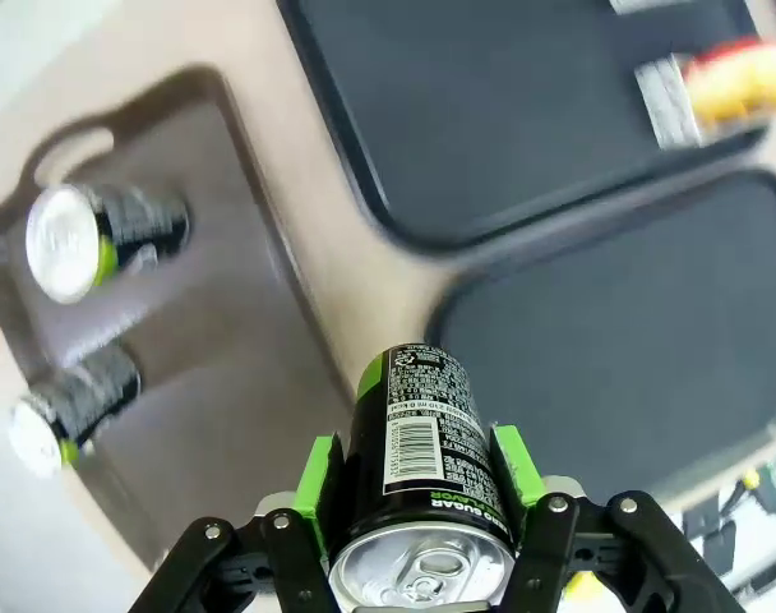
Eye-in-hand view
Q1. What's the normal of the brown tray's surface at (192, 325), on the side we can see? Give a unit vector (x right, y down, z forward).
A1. x=-0.03, y=0.28, z=-0.96

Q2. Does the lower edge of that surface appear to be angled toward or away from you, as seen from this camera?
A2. Away.

